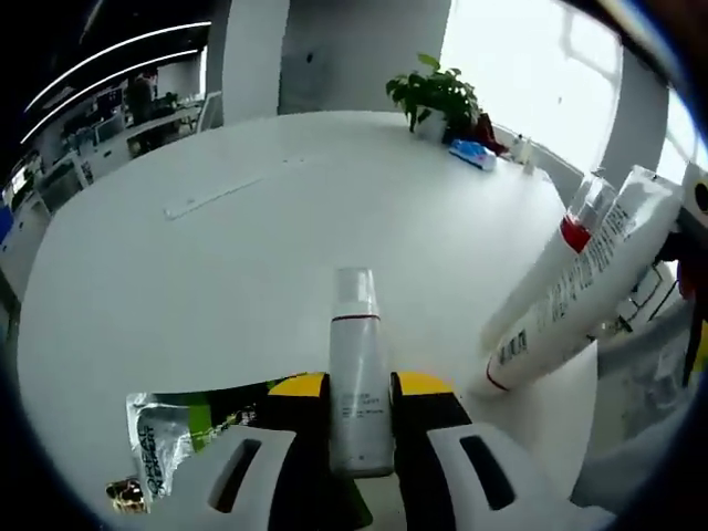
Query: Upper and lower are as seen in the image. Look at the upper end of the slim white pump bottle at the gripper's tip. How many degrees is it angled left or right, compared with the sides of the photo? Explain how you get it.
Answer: Ends: upper (352, 267); lower (365, 477)
Result: left by 3 deg
